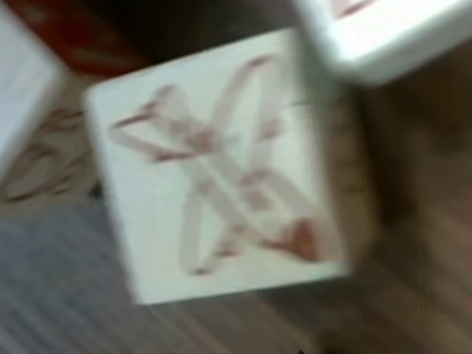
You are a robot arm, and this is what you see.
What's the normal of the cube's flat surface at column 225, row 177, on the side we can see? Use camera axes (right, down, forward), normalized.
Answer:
[-0.38, 0.11, -0.92]
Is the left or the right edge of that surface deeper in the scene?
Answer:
the left edge
